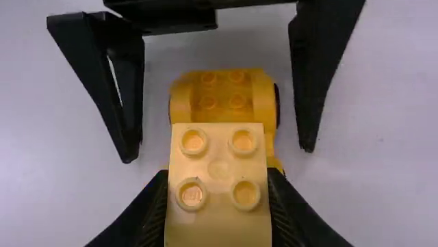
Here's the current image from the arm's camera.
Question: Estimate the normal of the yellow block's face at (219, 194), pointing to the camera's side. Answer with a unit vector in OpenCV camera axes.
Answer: x=-0.01, y=-0.30, z=-0.95

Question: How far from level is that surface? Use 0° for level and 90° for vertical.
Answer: 6°.

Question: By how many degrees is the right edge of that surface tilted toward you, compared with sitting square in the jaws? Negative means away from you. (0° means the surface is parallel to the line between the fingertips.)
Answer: -1

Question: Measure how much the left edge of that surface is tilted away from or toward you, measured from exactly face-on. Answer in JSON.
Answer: {"direction": "none", "degrees": 0}

